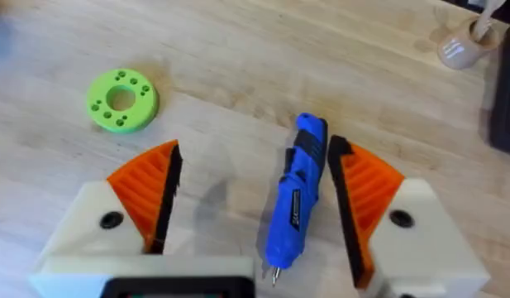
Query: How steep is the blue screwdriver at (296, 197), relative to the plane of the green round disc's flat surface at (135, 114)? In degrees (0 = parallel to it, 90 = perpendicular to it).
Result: 2 deg.
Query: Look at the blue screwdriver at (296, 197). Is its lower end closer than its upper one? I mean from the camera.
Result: Yes.
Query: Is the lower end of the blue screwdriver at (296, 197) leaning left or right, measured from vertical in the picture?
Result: Left.
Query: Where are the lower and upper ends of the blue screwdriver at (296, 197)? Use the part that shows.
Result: (273, 285) and (318, 115)
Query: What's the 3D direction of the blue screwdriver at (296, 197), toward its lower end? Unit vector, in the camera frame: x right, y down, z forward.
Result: (-0.30, 0.91, -0.29)
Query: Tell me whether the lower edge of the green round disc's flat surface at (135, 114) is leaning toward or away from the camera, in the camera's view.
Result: Toward.
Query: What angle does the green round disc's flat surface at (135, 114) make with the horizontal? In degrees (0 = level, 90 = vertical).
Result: 1 deg.
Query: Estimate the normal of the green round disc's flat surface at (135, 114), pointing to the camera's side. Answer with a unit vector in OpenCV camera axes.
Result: (0.12, -0.22, -0.97)
